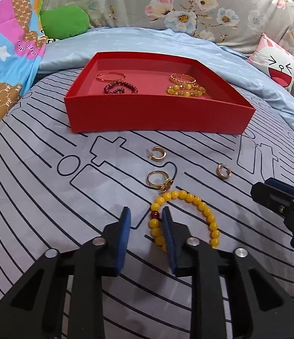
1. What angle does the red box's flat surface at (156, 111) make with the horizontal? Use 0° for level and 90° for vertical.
89°
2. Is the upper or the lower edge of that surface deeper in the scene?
lower
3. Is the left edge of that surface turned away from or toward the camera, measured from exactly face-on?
toward
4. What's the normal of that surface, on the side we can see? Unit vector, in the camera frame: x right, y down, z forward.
(0.12, 0.82, -0.56)
